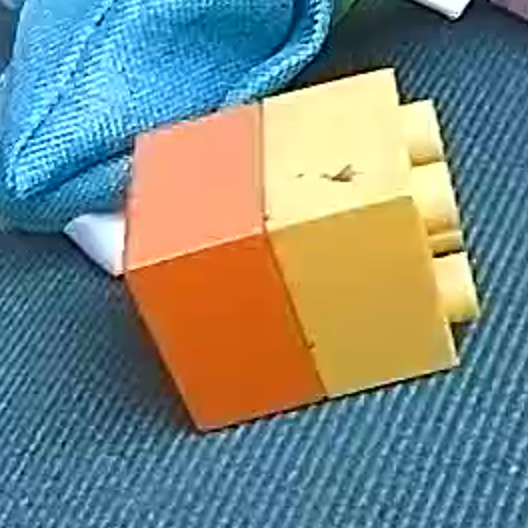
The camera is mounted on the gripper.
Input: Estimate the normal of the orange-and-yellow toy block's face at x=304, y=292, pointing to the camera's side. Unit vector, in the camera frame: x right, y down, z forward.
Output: x=0.02, y=0.60, z=-0.80
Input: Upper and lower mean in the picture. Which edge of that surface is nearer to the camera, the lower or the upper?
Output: upper
